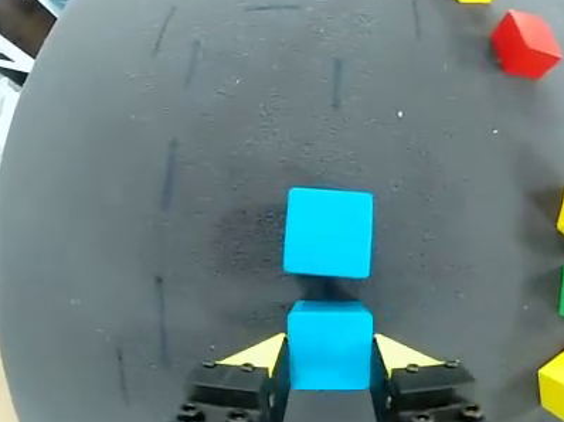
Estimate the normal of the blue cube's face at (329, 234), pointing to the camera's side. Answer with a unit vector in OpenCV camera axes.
x=-0.15, y=-0.14, z=-0.98
